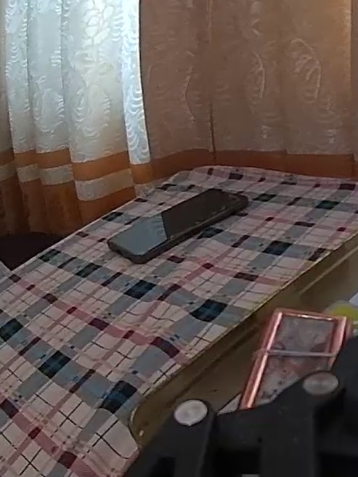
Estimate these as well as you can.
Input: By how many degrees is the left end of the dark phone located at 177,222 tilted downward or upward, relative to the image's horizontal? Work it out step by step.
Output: Ends: left 112,254; right 244,191
Result: Downward by 26°
